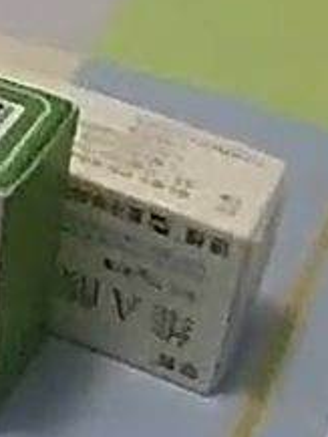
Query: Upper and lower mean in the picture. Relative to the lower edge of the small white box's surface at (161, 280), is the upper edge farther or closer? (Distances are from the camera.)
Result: closer
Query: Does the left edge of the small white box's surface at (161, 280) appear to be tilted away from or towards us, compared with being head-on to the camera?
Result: away
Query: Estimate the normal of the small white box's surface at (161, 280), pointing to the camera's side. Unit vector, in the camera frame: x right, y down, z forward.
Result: [-0.29, 0.53, -0.80]
